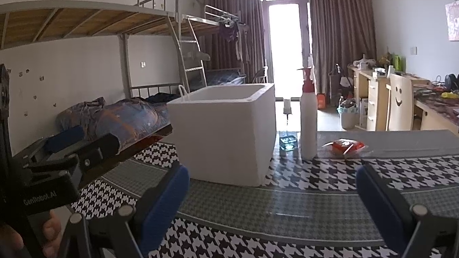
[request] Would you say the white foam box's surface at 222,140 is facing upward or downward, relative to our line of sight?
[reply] Downward.
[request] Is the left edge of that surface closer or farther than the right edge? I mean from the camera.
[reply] Farther.
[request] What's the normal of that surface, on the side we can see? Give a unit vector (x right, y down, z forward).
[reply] x=-0.38, y=0.37, z=-0.85
